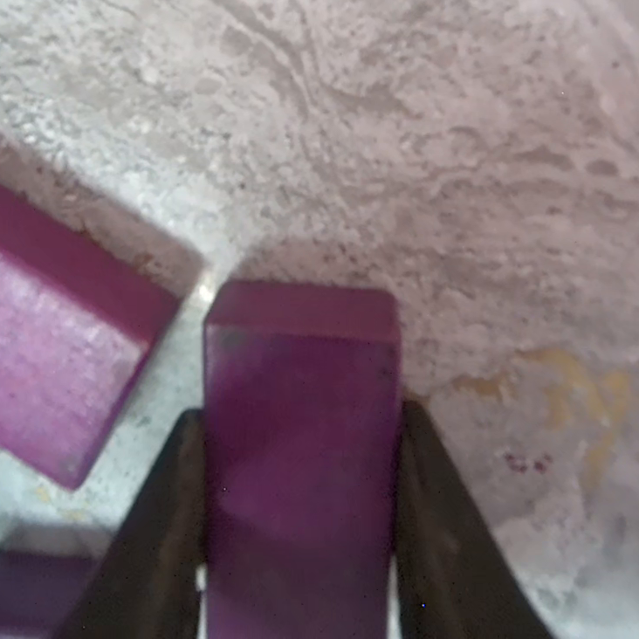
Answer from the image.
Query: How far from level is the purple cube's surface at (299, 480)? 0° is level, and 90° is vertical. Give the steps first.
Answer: Normal (right, down, forward): x=-0.05, y=0.44, z=-0.90
Up: x=-0.09, y=0.46, z=-0.88
Result: 3°
